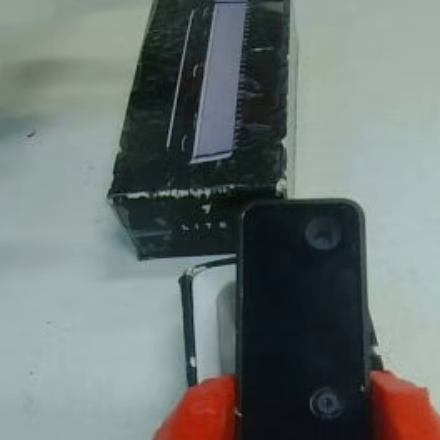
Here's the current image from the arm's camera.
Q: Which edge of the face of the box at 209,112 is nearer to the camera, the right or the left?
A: Right.
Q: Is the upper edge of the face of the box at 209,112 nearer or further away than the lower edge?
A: Further away.
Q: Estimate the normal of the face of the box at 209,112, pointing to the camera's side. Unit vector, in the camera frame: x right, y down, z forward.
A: x=-0.20, y=-0.70, z=-0.69
